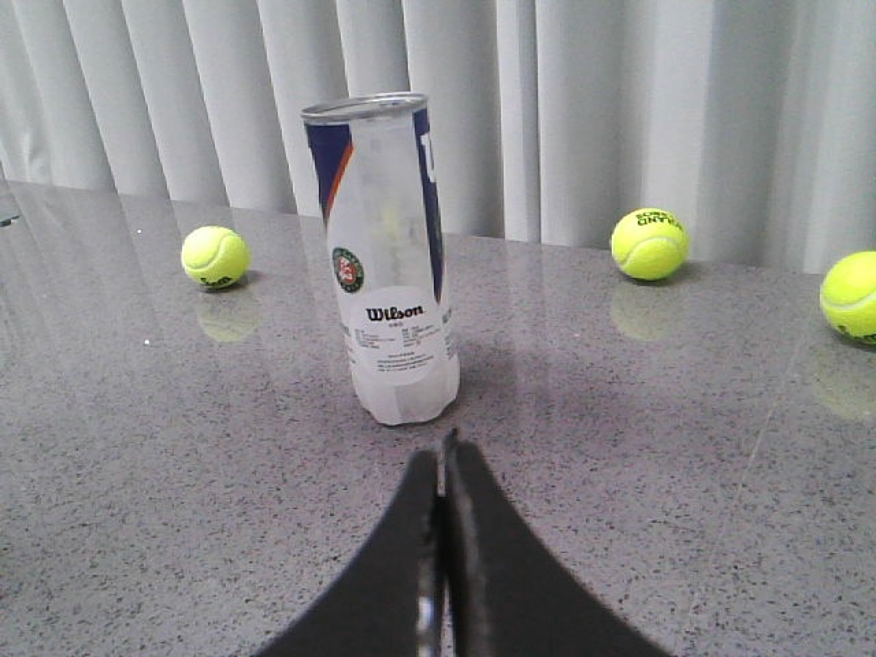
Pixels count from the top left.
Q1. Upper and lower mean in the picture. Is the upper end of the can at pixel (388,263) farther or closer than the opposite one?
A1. closer

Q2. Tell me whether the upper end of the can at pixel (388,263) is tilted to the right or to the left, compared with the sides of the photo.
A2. left

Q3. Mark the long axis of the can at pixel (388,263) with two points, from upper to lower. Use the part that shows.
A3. (361,96) and (414,423)

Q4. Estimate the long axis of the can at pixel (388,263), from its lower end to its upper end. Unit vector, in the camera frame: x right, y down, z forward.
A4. [-0.11, -0.85, -0.51]

